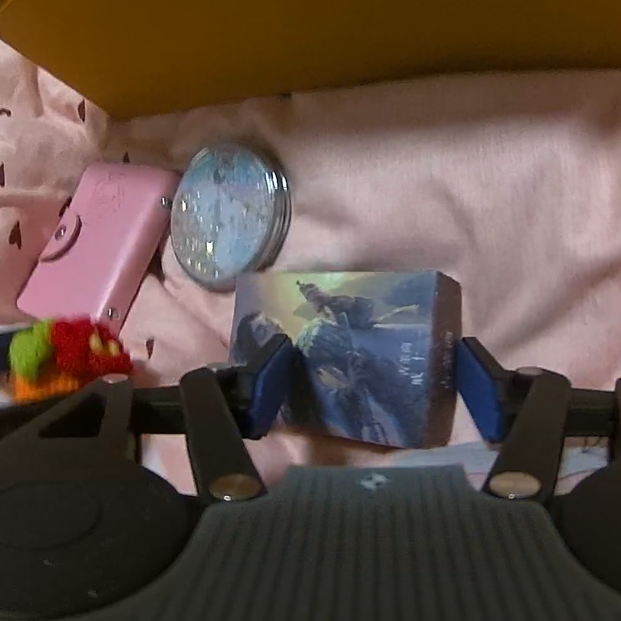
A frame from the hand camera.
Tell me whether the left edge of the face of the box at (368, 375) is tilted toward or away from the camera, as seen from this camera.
Away from the camera
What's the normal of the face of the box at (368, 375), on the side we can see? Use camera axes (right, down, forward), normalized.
(-0.43, -0.02, -0.90)
